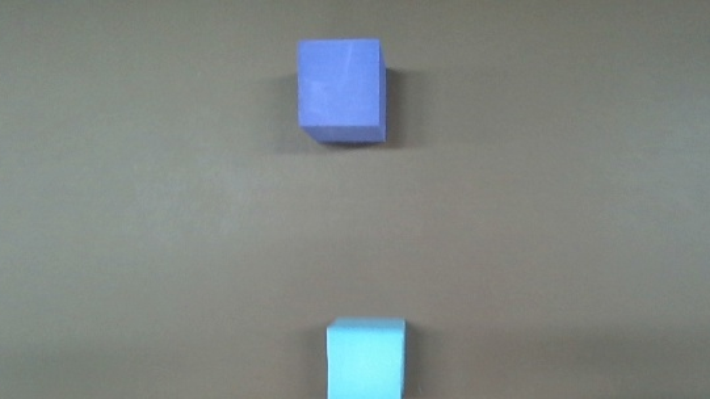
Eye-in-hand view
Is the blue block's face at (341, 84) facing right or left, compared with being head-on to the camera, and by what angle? Left by 7 degrees.
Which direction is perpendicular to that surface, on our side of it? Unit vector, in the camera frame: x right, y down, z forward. x=-0.10, y=-0.06, z=-0.99
